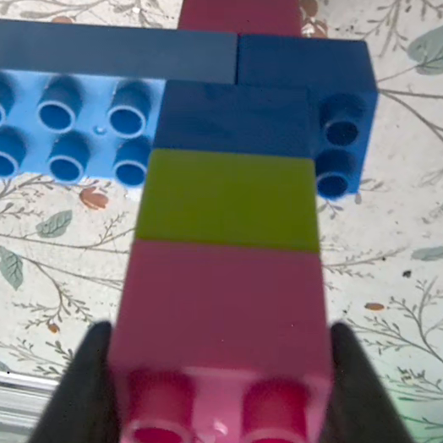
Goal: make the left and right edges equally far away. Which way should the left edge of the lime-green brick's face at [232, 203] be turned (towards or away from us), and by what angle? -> turn it away from us by 5 degrees
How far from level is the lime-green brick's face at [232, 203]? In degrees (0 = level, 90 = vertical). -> 89 degrees
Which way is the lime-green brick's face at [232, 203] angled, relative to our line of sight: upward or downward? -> upward
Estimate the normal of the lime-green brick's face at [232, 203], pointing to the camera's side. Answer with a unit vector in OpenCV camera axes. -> x=0.05, y=-0.60, z=-0.80
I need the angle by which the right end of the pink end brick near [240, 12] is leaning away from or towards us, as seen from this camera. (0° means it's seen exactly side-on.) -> away from us by 1 degree
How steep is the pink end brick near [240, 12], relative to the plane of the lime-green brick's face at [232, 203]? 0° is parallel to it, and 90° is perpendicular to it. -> 1 degree
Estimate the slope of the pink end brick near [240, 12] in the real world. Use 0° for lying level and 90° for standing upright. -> 2 degrees
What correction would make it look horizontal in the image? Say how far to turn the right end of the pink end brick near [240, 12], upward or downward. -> turn it upward by 3 degrees
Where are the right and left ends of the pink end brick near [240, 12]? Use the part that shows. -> [302, 16] and [178, 8]
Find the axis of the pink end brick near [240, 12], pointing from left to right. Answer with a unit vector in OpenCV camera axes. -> x=1.00, y=0.05, z=0.00
